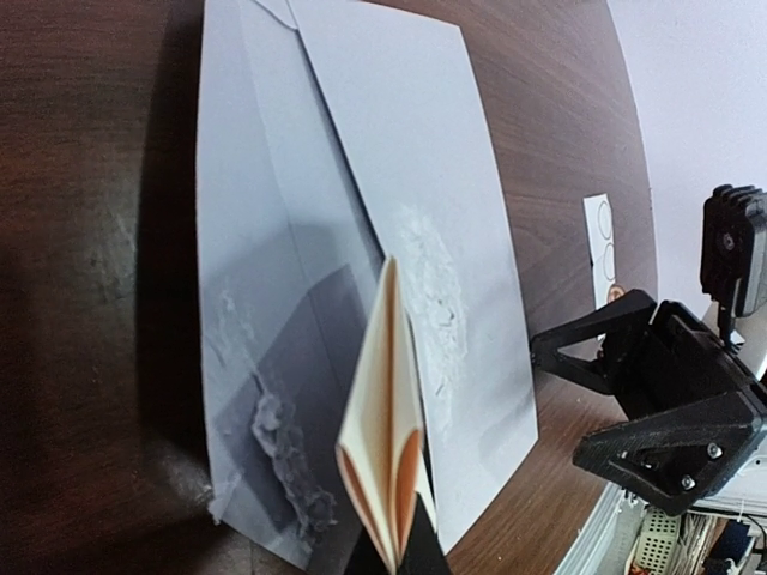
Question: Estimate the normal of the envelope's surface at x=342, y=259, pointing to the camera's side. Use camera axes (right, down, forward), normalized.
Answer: [0.67, -0.03, -0.74]

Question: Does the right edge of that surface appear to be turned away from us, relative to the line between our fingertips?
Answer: yes

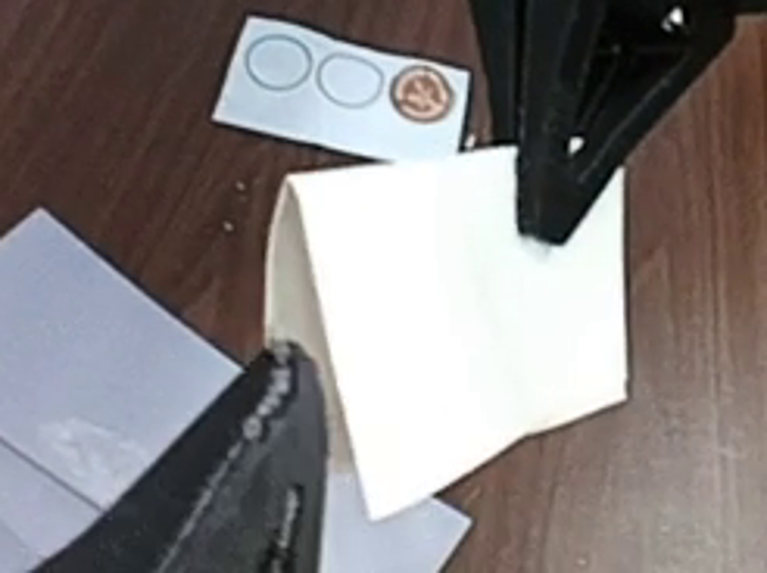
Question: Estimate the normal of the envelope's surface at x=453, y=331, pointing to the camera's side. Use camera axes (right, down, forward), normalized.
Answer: [0.70, 0.02, -0.72]

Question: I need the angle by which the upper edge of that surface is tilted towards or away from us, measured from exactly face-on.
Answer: 3° towards us

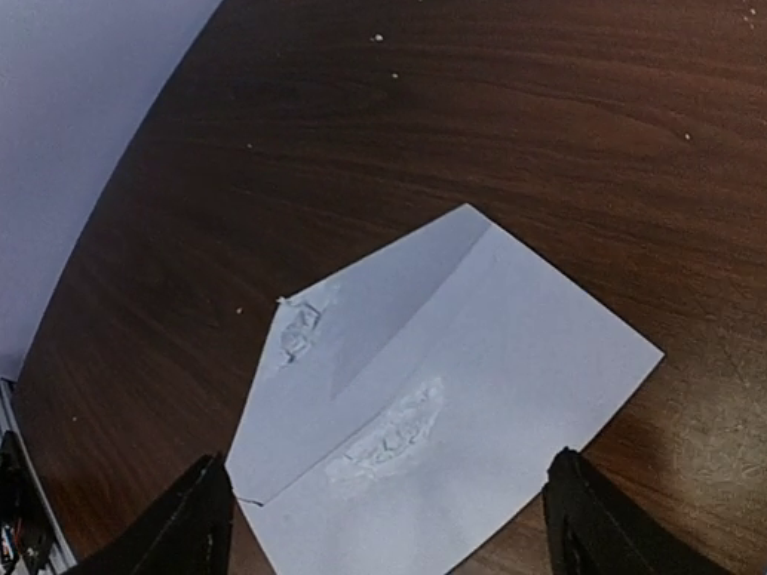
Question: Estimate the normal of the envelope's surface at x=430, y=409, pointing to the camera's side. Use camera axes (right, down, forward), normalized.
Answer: [-0.49, -0.32, -0.81]

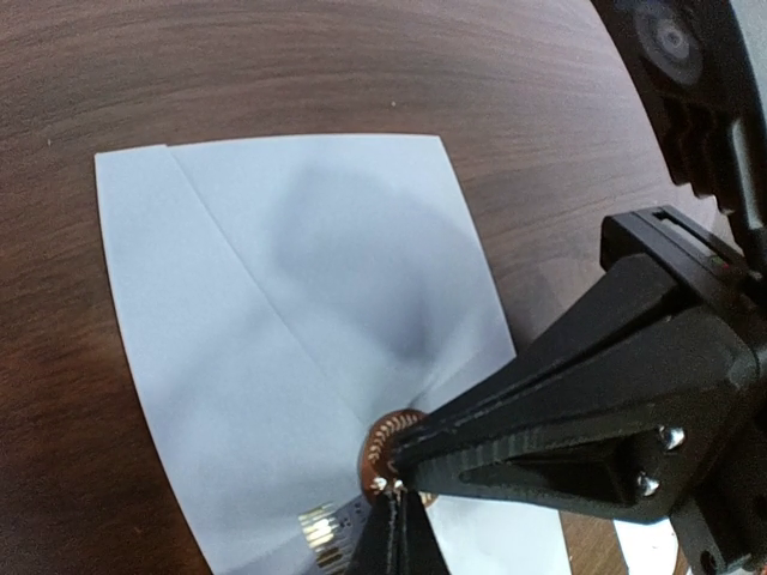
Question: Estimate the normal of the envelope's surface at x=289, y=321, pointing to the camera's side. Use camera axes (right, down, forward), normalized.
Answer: [0.50, -0.24, -0.83]

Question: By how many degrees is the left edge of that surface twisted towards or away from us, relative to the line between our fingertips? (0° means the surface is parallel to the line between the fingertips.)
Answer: 32° towards us

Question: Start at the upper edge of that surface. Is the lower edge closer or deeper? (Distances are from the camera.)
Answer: closer

